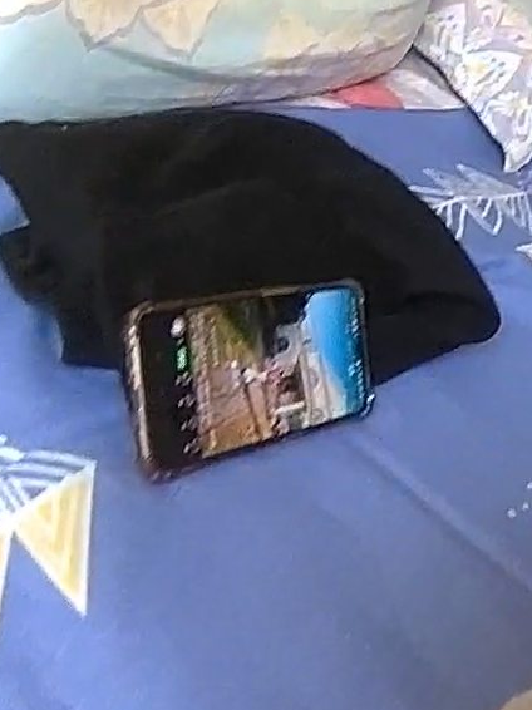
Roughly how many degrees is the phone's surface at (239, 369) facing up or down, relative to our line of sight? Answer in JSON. {"direction": "up", "degrees": 5}
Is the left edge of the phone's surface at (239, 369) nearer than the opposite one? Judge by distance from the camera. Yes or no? Yes.
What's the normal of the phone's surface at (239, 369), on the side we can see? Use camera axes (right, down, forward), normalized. x=0.63, y=-0.08, z=-0.77
